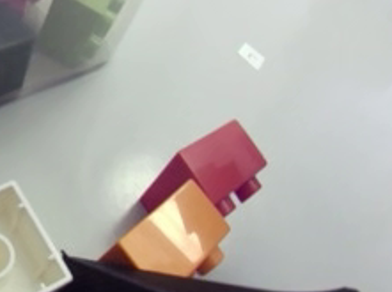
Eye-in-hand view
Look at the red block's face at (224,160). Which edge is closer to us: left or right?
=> The left edge.
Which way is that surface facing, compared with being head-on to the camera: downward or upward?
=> Upward.
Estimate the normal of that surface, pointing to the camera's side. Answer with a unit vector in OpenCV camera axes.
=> [0.47, -0.52, -0.71]
